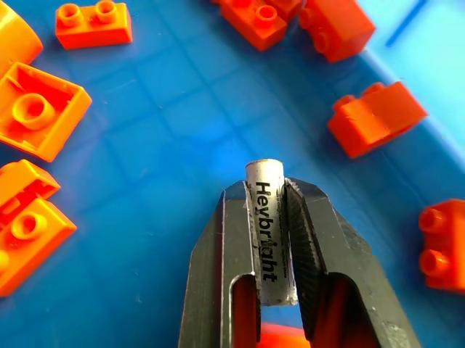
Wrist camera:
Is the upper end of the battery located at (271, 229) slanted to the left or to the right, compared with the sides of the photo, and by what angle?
6 deg to the left.

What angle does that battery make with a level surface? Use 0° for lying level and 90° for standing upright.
6 deg.

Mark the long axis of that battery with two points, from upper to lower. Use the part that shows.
(264, 159) and (279, 305)

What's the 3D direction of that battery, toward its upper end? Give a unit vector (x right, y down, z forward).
[-0.08, -0.97, 0.21]

